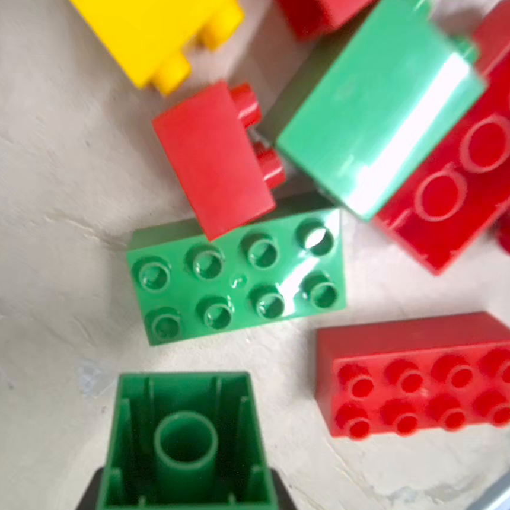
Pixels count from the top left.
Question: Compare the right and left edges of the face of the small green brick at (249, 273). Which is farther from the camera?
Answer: right

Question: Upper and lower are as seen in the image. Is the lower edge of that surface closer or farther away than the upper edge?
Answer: farther away

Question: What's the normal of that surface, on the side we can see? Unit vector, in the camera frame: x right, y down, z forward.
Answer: [0.18, 0.31, -0.93]

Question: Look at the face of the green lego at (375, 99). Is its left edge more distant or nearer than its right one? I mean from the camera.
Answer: nearer

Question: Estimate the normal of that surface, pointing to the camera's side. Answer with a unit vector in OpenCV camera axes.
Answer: [0.13, 0.33, -0.93]

